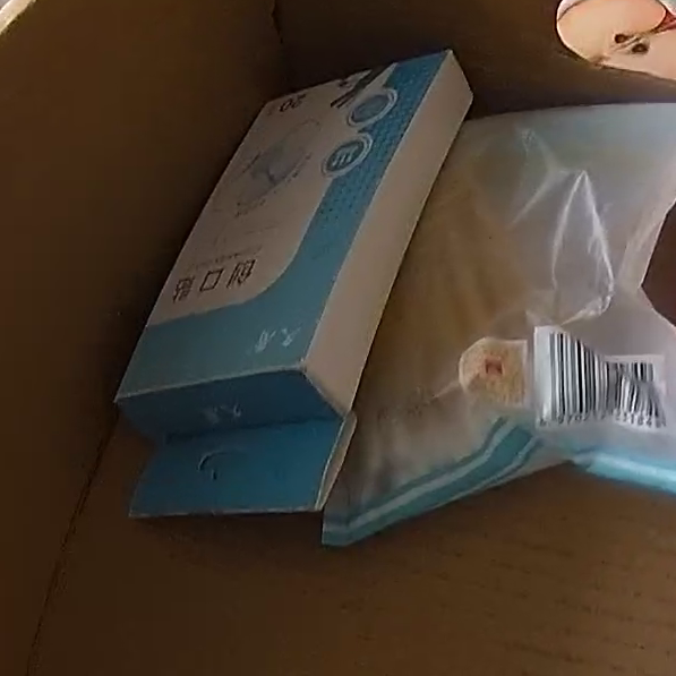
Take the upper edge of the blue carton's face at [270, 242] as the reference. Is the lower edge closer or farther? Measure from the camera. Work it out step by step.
Normal (right, down, forward): x=-0.48, y=-0.57, z=-0.67
Result: closer
